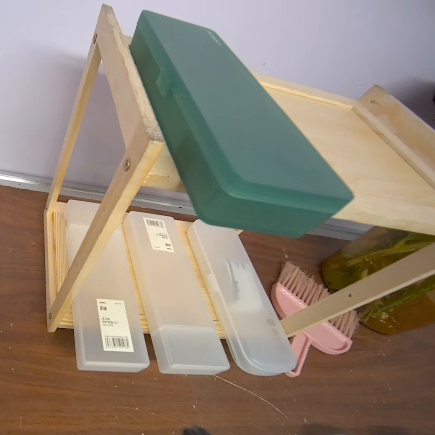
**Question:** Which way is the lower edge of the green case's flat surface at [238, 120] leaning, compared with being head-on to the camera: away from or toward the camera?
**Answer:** Toward.

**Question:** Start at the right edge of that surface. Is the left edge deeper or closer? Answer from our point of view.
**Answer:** Closer.

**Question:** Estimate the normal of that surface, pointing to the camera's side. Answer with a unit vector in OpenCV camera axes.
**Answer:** x=0.58, y=-0.63, z=-0.51

